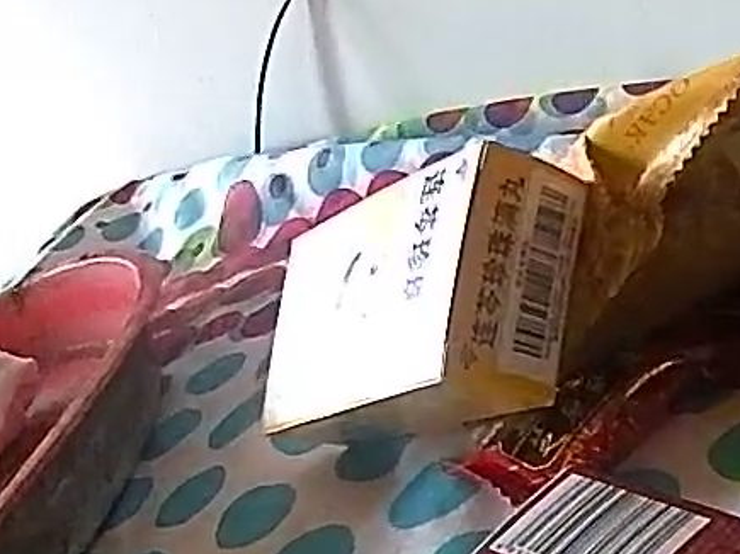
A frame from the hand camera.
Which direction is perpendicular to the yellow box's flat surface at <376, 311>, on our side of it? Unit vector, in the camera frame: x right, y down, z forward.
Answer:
[-0.85, -0.26, -0.45]
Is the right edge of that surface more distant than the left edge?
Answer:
No.
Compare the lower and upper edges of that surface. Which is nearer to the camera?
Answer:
Lower.
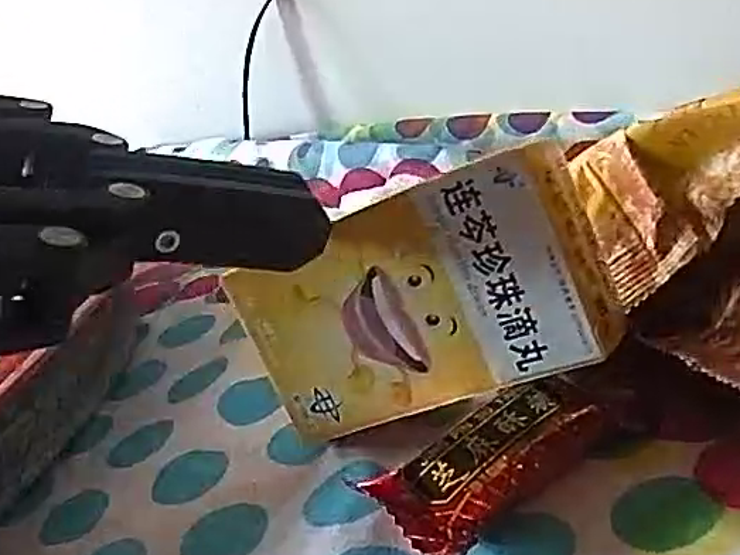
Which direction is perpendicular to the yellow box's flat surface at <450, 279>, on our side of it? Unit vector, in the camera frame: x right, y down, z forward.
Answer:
[-0.37, 0.14, -0.92]
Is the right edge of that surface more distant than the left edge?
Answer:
No.
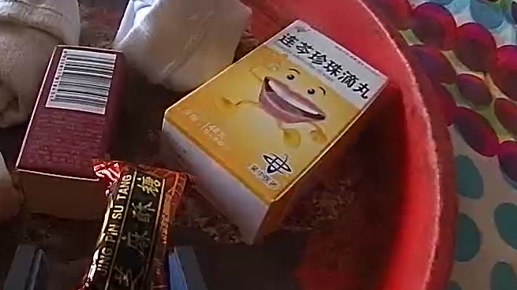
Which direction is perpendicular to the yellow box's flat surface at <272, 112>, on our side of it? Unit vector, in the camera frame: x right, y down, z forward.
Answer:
[0.20, -0.61, -0.77]
